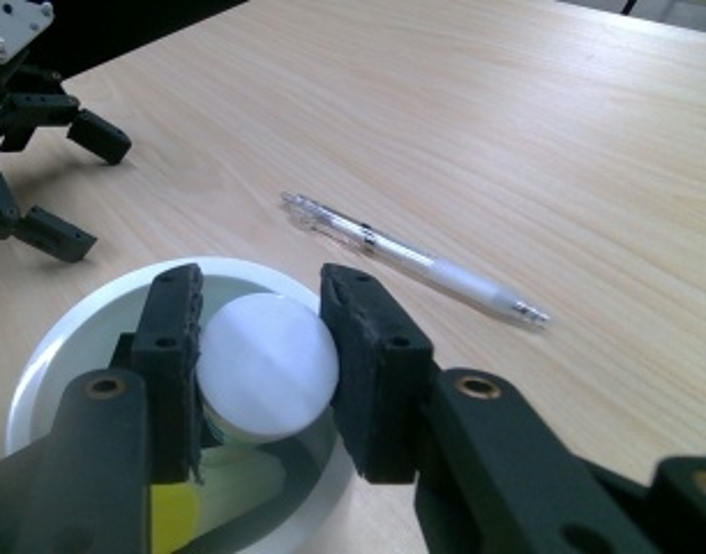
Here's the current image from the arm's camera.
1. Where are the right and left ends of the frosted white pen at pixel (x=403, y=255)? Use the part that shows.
(x=547, y=320) and (x=279, y=199)
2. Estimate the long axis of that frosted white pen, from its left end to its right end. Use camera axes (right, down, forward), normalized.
x=0.82, y=0.43, z=-0.36
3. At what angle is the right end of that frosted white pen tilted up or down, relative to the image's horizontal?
down by 24 degrees
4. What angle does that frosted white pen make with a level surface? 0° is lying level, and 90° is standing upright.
1 degree
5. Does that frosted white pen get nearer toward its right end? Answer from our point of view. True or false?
true
